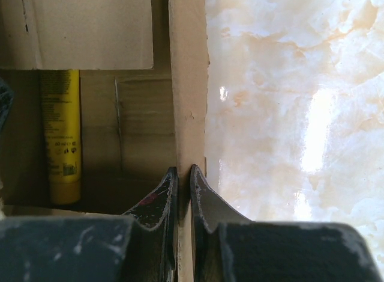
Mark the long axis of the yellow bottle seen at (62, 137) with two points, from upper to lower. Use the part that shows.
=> (57, 68) and (67, 204)
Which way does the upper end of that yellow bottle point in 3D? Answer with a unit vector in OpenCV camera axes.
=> [-0.01, -0.99, -0.12]
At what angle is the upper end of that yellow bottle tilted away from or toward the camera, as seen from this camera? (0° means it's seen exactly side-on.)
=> 5 deg toward
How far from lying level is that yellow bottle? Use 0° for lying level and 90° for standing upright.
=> 5 deg
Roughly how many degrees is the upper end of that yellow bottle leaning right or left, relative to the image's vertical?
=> 4 deg left
